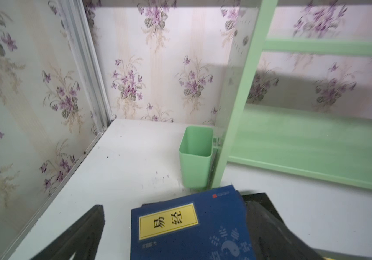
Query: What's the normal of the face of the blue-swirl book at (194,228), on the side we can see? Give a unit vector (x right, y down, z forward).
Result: x=-0.04, y=-0.77, z=-0.64
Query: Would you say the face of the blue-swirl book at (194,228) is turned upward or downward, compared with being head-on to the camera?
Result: Upward.
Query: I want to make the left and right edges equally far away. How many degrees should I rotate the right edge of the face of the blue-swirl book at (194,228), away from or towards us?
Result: 0°.
